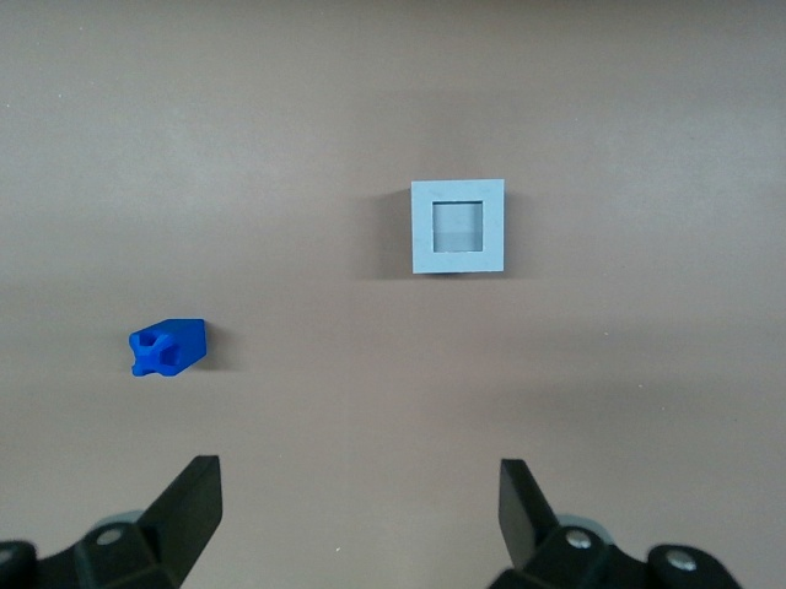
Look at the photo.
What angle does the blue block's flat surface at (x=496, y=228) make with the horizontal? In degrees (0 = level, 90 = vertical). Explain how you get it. Normal (right, down, forward): [0.00, 0.18, -0.98]
Up: [-0.01, 0.14, -0.99]
Result: 2°
